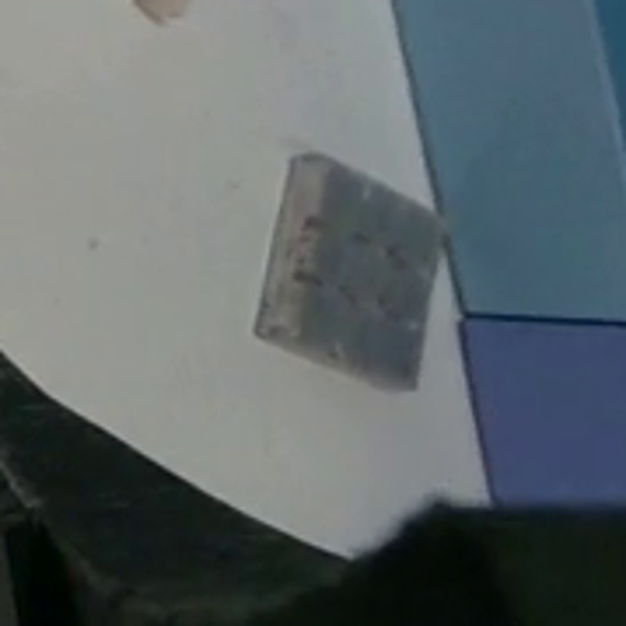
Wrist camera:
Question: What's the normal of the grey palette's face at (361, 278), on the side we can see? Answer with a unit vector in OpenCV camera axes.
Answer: (0.75, 0.02, -0.66)

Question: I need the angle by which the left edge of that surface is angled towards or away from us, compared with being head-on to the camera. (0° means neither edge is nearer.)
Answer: towards by 51°

